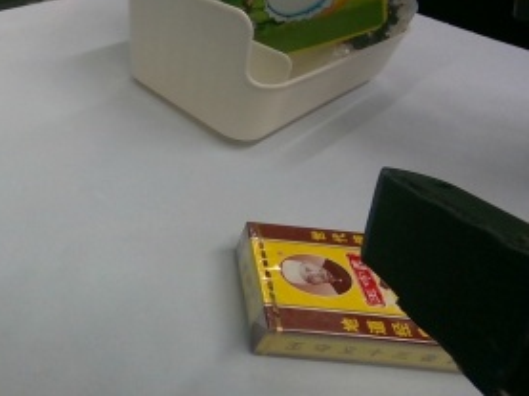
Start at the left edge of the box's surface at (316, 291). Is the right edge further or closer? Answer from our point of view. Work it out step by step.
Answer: Normal (right, down, forward): x=0.29, y=-0.69, z=-0.66
Result: Further
